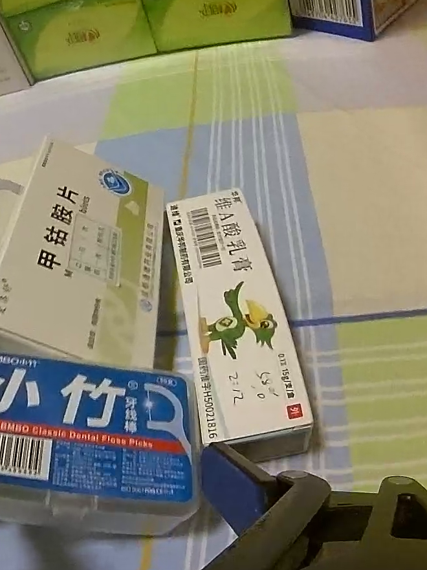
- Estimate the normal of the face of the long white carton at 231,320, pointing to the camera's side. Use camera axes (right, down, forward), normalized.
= [-0.12, -0.64, -0.76]
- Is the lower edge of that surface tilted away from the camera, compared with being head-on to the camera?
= no
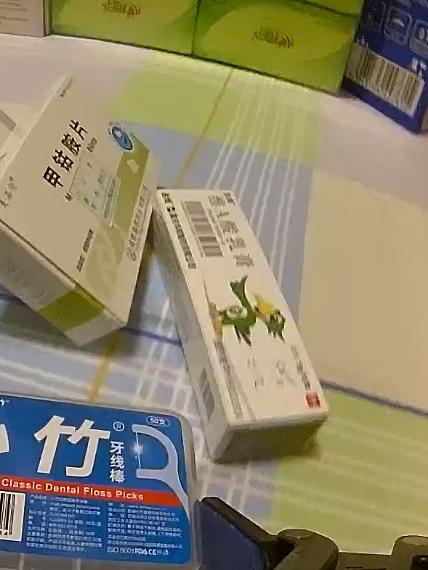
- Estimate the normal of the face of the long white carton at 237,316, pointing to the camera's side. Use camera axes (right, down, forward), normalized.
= [0.20, -0.70, -0.69]
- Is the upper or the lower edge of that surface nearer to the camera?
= lower
